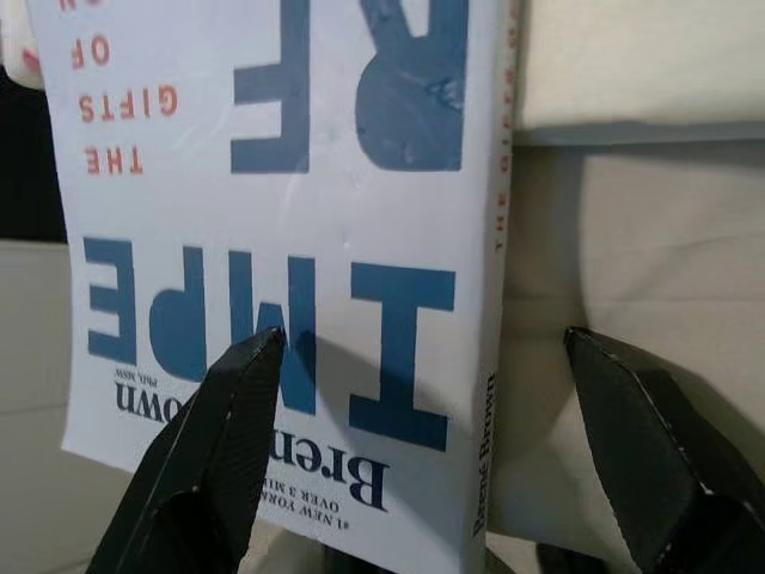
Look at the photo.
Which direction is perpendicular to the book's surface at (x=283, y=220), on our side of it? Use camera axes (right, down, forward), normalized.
x=-0.45, y=0.19, z=-0.87
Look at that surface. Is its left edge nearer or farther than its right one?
Farther
